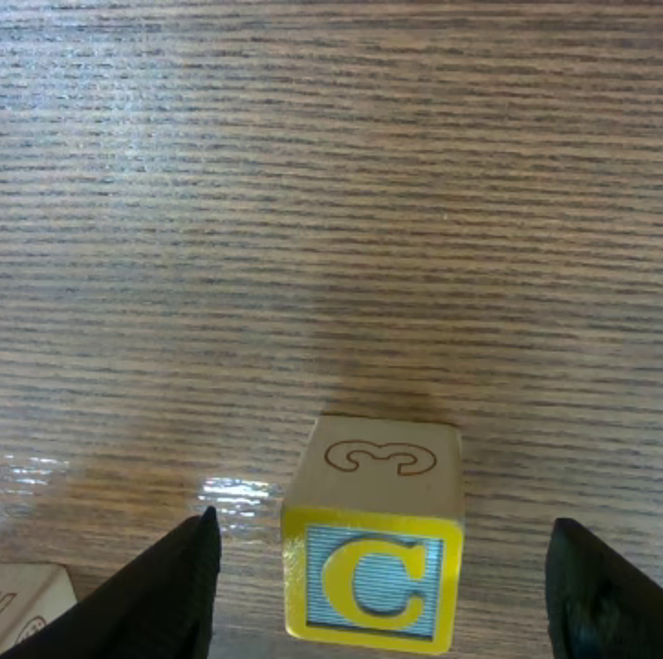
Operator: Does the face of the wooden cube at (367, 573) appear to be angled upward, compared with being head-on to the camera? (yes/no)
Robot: no
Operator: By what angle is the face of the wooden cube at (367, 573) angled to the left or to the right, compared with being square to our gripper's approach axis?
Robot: to the left by 4 degrees
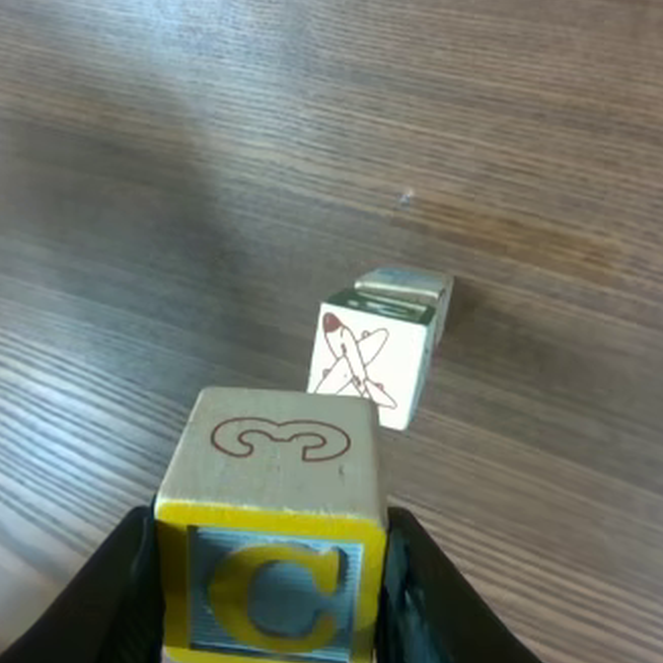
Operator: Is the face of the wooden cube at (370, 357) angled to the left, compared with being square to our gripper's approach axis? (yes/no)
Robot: yes
